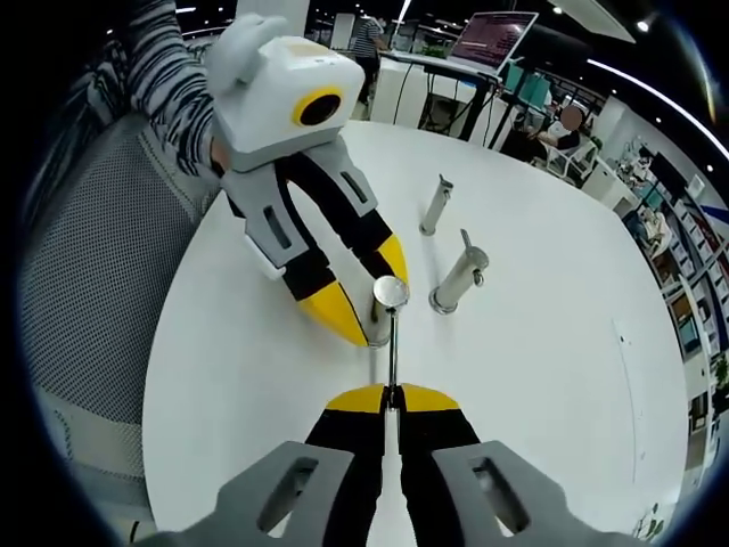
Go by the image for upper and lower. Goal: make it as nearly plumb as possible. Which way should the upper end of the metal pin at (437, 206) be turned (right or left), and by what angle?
Turn it left by 1 deg
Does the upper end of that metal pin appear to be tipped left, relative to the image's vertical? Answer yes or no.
No
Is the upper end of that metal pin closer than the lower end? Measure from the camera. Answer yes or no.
Yes
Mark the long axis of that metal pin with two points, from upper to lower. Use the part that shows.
(449, 178) and (424, 234)
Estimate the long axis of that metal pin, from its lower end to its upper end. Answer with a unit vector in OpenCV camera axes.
x=0.13, y=-0.56, z=-0.82
